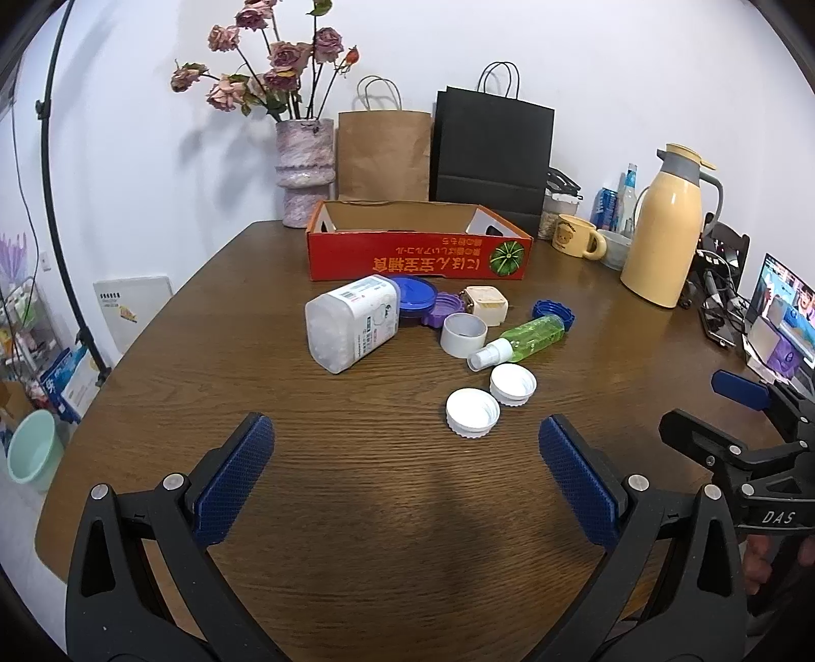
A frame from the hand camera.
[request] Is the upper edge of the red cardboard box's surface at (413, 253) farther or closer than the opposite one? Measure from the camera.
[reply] Closer.
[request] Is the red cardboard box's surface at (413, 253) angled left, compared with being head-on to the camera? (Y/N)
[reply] N
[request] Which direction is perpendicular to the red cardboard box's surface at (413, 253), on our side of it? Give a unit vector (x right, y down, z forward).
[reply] (0.17, 0.61, -0.77)
